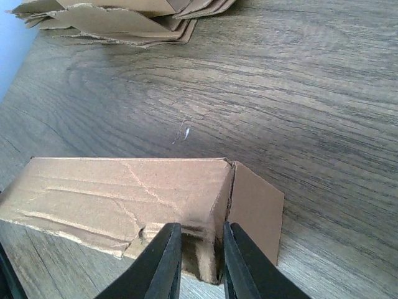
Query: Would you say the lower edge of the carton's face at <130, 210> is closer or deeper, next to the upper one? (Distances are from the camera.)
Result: Closer.
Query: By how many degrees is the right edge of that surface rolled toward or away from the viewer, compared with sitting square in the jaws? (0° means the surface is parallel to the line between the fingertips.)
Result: 26 deg toward the viewer.
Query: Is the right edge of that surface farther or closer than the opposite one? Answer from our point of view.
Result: Closer.
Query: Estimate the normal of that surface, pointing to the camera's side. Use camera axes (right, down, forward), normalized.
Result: x=-0.45, y=-0.51, z=-0.73
